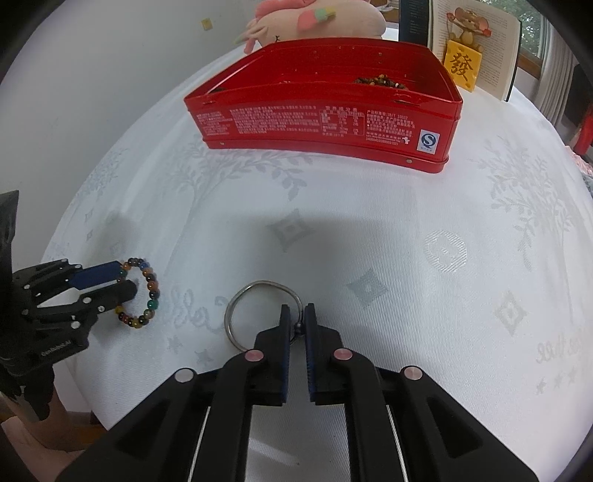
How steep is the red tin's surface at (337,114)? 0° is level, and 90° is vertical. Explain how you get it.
Normal (right, down, forward): [-0.34, 0.83, -0.44]
Up: [-0.18, -0.49, -0.85]
Result: 89 deg.

